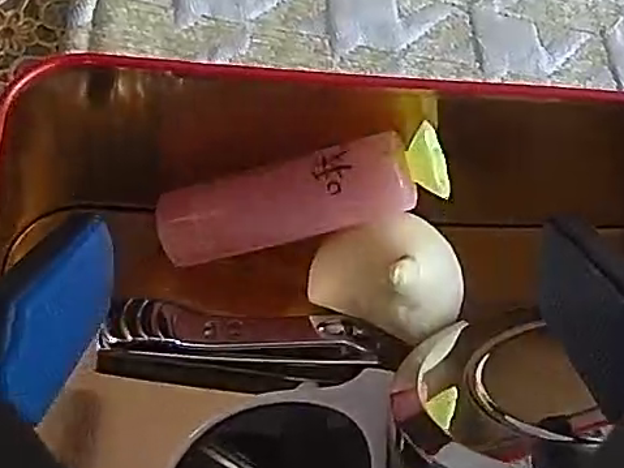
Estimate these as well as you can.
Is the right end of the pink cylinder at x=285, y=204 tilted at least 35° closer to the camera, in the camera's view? nope
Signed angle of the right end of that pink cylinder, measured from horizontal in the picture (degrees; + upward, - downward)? 15
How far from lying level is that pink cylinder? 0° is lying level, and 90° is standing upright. 29°
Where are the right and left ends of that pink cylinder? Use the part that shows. x=411, y=169 and x=159, y=236
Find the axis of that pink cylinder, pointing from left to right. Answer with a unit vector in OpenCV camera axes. (0.94, -0.25, -0.24)
